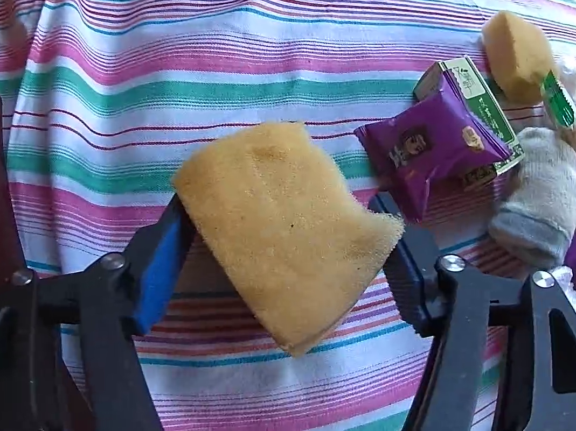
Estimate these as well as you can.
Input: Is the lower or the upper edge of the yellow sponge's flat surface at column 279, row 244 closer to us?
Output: Lower
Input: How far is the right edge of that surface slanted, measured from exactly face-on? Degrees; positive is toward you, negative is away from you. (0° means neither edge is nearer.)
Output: 3
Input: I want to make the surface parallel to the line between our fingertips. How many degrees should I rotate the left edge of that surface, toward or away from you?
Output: Turn it toward me by 3 deg
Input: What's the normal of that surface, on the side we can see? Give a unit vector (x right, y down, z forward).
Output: [-0.02, -0.28, -0.96]
